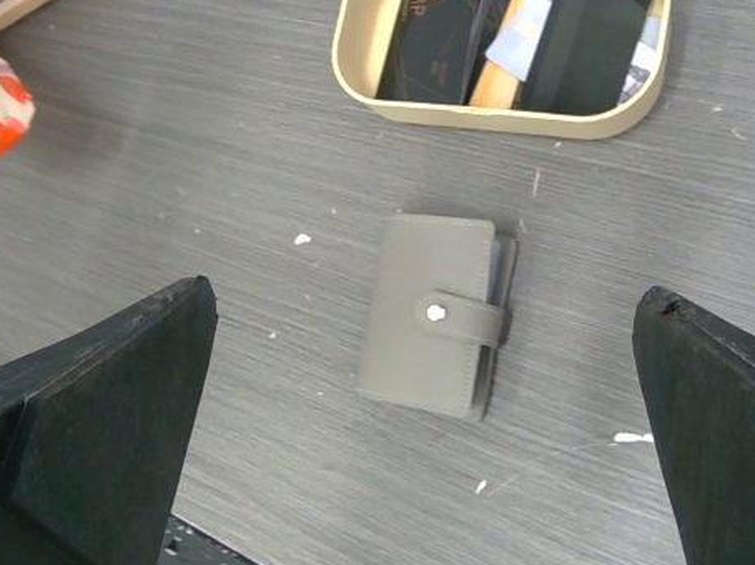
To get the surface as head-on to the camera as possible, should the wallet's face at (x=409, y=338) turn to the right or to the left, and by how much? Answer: Turn it 23° right
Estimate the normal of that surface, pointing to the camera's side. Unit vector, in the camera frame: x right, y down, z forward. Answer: x=-0.44, y=-0.12, z=-0.89
